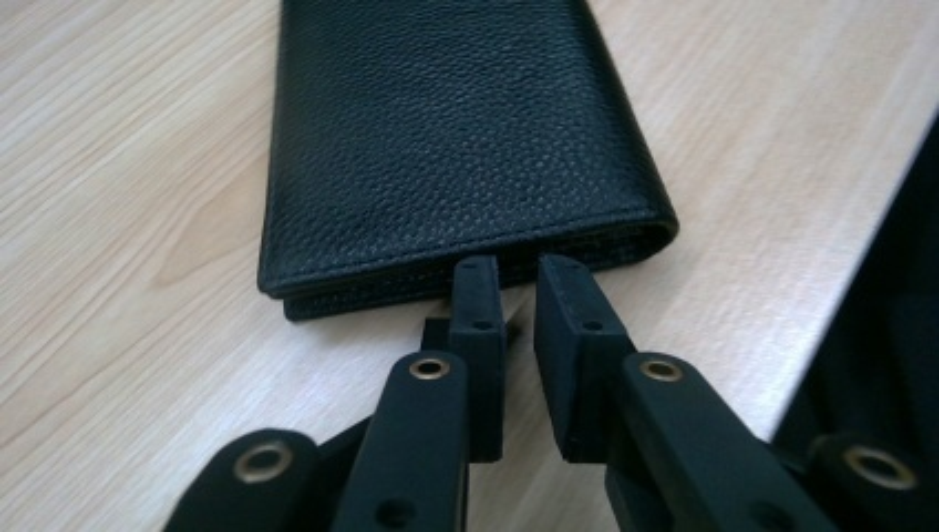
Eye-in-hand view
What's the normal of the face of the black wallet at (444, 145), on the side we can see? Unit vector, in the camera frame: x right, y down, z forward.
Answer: x=-0.11, y=-0.45, z=-0.89
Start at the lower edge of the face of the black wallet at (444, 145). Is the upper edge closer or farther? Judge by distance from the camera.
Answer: farther
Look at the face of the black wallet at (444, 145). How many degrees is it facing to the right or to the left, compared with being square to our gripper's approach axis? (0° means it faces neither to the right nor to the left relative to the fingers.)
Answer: 8 degrees to the left
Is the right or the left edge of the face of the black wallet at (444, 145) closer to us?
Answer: the right edge
